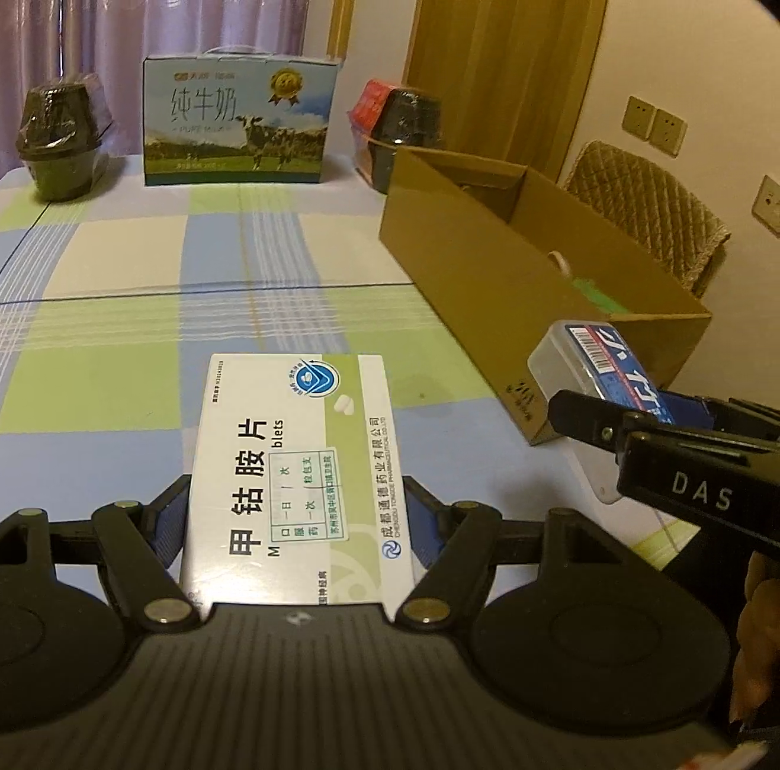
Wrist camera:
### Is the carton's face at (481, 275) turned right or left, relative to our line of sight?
left

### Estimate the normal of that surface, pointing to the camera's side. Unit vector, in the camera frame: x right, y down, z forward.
[-0.90, 0.14, -0.42]

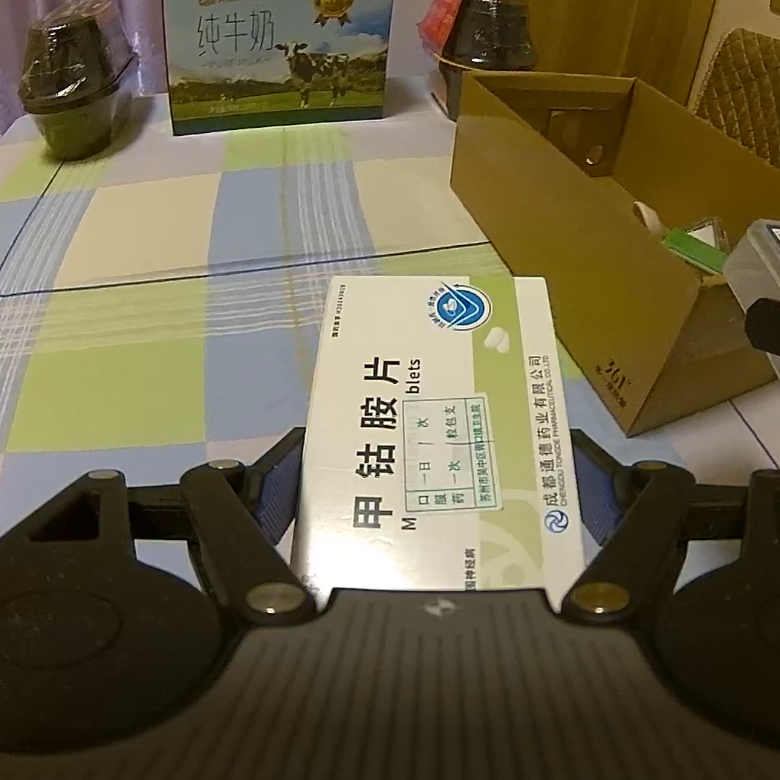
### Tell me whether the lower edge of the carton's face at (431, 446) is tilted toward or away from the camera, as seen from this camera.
toward

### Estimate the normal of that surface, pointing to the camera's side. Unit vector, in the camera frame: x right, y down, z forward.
[-0.06, -0.51, -0.86]

